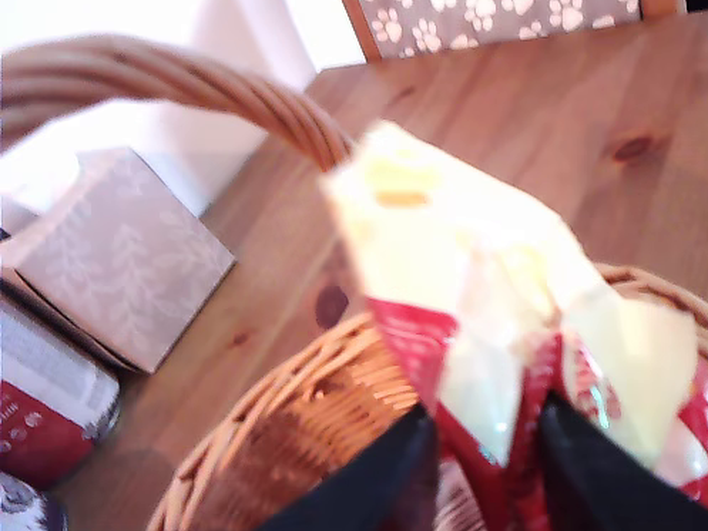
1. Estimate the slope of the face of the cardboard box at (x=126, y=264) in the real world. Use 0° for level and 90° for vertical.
89°
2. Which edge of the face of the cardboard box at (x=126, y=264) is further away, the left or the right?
the right edge
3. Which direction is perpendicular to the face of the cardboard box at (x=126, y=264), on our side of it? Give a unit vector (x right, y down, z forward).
x=0.74, y=0.05, z=-0.68
